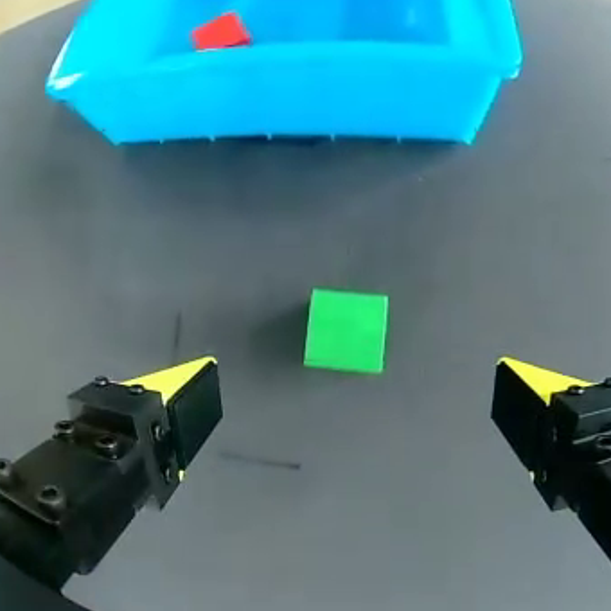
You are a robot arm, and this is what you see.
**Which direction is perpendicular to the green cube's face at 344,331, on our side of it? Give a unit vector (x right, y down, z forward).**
x=-0.12, y=-0.10, z=-0.99

